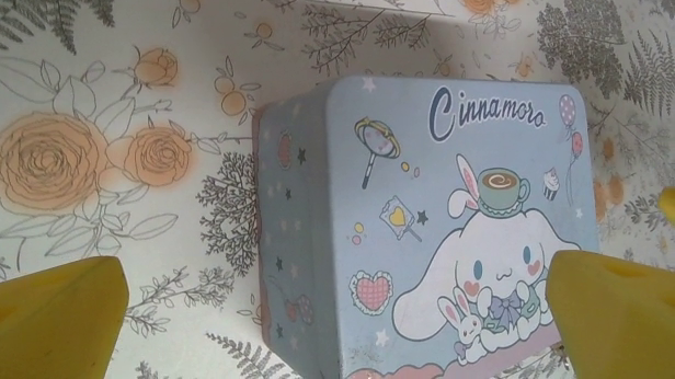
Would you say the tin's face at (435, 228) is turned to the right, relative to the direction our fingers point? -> yes
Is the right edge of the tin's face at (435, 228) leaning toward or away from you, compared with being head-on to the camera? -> away from me
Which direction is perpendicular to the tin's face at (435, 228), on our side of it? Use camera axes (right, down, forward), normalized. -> [0.54, 0.06, -0.84]
